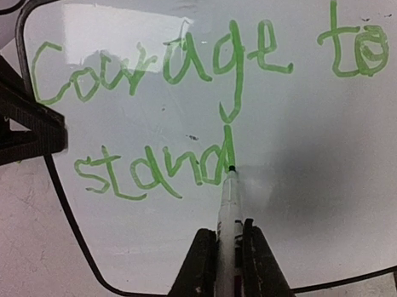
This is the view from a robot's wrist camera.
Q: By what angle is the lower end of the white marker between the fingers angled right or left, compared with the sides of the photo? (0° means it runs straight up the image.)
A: Left by 1°.
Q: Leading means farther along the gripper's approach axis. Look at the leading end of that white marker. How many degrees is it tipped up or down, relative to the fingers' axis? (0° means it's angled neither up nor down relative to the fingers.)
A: Down by 19°.
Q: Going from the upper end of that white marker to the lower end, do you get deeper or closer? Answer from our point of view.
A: Closer.
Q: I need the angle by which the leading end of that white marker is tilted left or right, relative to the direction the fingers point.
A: Right by 1°.
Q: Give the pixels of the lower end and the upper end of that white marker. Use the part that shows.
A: (x=229, y=296) and (x=230, y=166)
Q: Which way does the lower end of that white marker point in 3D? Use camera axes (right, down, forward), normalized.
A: [-0.11, 0.31, -0.95]
